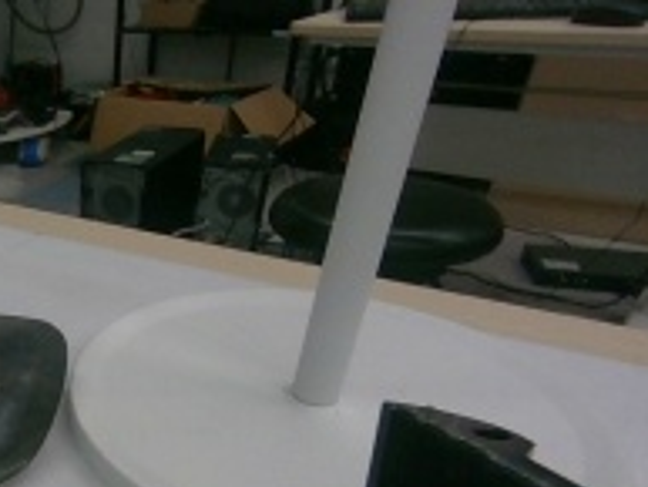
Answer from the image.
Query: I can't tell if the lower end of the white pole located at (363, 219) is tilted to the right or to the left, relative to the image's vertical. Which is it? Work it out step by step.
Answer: Ends: lower (312, 405); upper (422, 1)
Result: Left.
